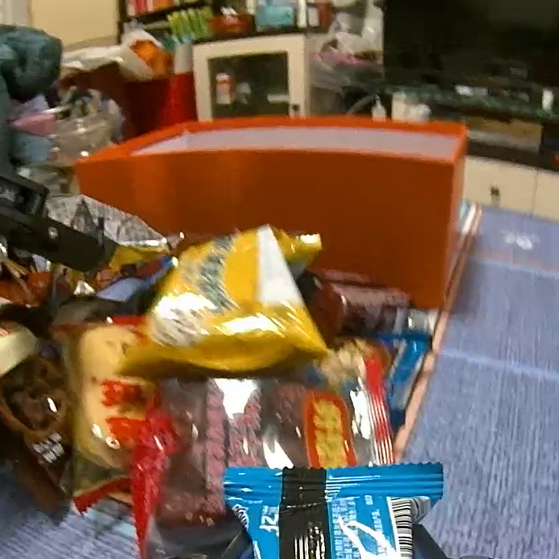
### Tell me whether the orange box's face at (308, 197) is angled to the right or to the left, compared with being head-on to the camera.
left

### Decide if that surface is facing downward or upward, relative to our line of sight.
down

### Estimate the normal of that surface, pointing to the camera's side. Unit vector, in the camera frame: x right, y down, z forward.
[-0.37, 0.41, -0.83]

